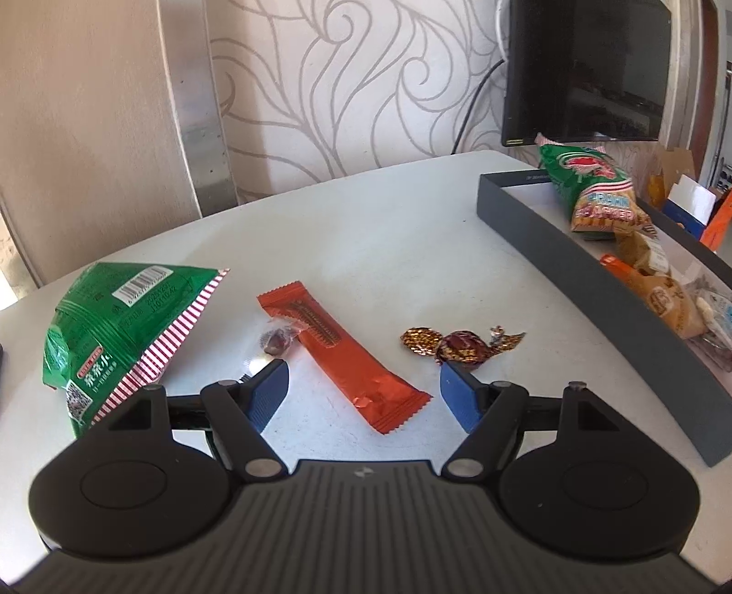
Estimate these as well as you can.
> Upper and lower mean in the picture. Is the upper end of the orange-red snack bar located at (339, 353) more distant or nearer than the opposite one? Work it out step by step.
Ends: upper (274, 280); lower (407, 424)
Axis, lower to upper (right, down, forward): [-0.61, -0.52, 0.60]
Result: More distant
